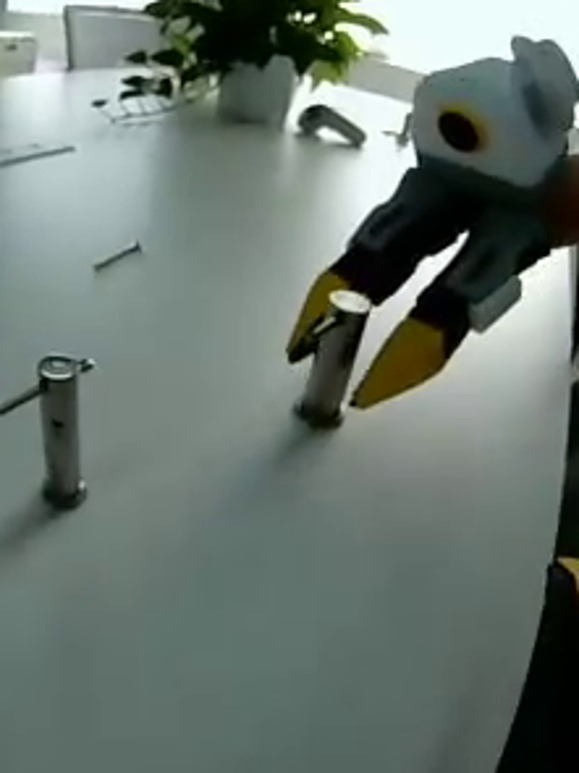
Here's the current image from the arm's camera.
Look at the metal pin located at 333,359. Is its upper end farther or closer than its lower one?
closer
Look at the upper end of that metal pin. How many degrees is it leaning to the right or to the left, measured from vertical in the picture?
to the right by 15 degrees
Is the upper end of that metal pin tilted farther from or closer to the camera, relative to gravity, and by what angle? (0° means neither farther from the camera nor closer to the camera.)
farther from the camera by 6 degrees
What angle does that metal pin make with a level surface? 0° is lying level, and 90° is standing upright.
83 degrees
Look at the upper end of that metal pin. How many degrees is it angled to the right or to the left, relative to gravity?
to the left by 2 degrees
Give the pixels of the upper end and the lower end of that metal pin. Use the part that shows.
351,291 and 315,426
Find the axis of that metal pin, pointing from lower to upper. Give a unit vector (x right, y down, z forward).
(0.20, -0.85, -0.49)
